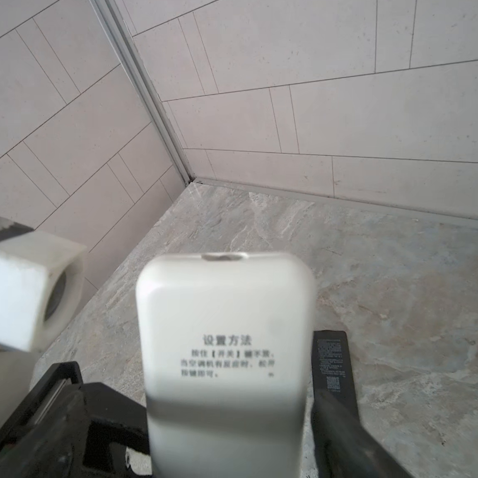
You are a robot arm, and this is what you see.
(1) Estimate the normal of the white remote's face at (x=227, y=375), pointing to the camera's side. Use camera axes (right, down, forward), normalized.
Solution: [0.09, 0.25, -0.96]
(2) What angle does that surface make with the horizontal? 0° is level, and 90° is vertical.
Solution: 62 degrees
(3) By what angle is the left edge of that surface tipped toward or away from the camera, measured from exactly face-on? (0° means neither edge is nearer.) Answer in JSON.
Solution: {"direction": "toward", "degrees": 3}
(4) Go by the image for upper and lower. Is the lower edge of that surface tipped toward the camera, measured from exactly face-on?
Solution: no
